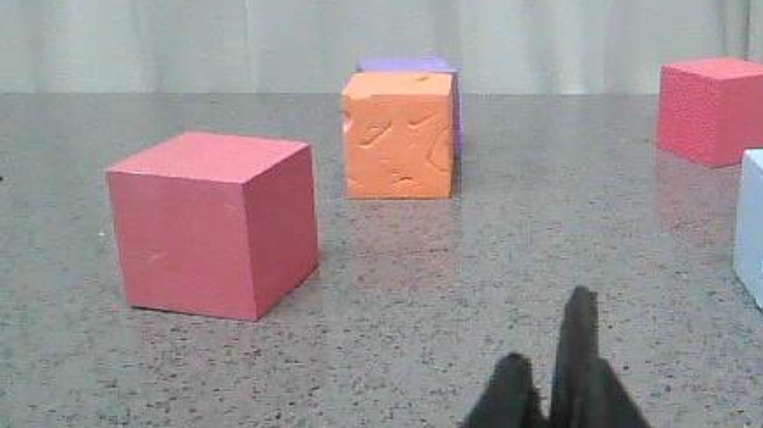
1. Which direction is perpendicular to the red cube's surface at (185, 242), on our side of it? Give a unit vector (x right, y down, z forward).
(-0.39, 0.34, -0.86)
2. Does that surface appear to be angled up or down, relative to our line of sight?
Down.
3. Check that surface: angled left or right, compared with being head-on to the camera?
Left.
